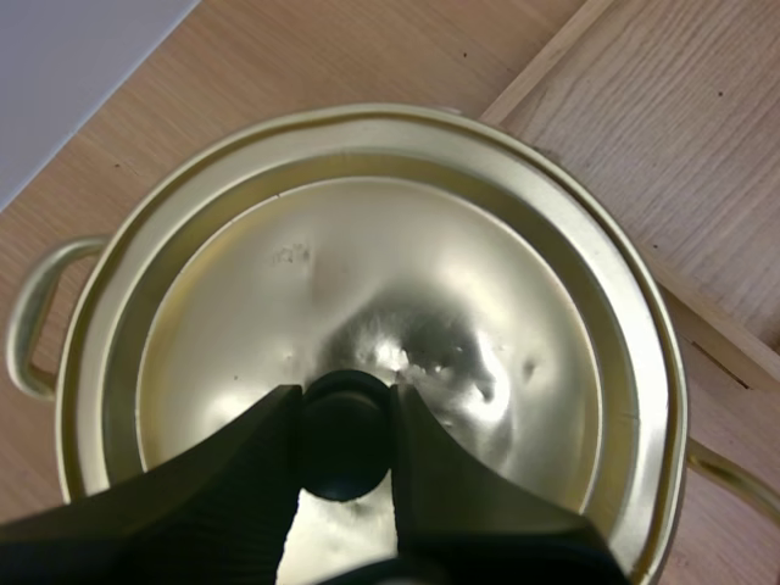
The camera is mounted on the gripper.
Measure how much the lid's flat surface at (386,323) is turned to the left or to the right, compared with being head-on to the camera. 5° to the left.
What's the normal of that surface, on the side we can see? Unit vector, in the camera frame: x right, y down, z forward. x=-0.09, y=-0.02, z=-1.00
